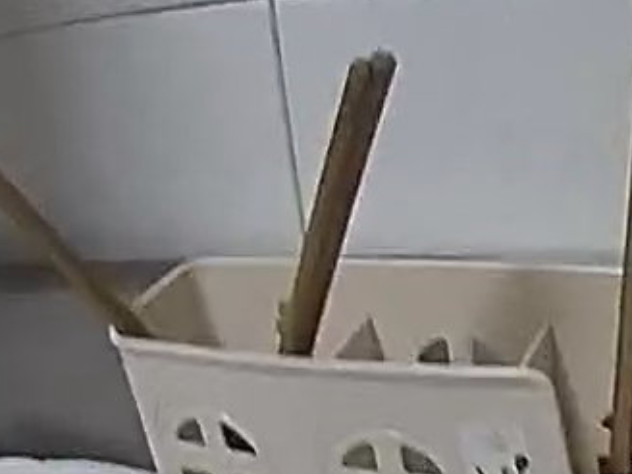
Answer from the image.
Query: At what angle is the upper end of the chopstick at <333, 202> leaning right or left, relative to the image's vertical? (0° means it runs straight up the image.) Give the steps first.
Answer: Ends: upper <379, 49>; lower <292, 357>
Result: 16 deg right
